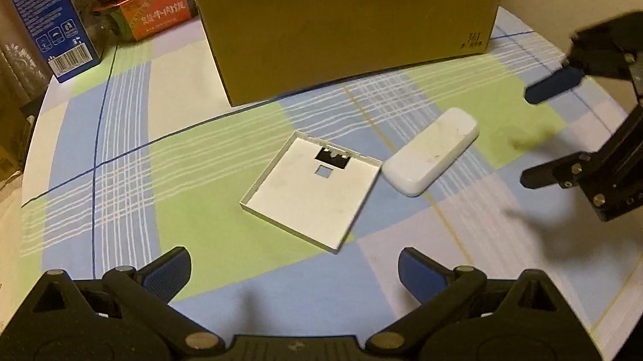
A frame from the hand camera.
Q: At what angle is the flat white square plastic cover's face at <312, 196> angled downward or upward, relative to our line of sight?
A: 31° upward
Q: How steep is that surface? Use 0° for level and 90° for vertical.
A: 1°
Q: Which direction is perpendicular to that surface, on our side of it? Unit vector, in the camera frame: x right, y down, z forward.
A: x=-0.04, y=-0.56, z=-0.83
